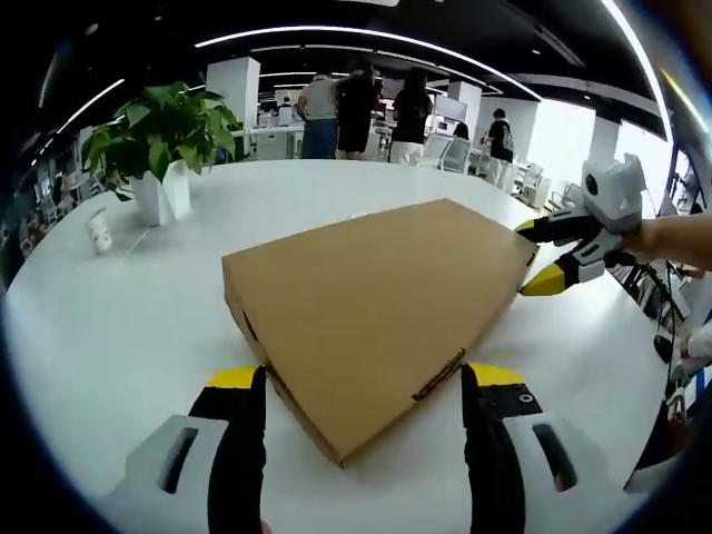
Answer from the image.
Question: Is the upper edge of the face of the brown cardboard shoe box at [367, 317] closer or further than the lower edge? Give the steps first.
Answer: Normal (right, down, forward): x=0.08, y=-0.79, z=-0.61
Result: Further.

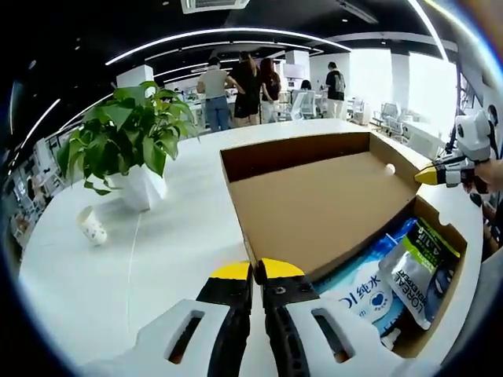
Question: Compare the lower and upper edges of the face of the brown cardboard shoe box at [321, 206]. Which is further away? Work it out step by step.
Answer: Normal (right, down, forward): x=-0.04, y=-0.67, z=-0.74
Result: The upper edge.

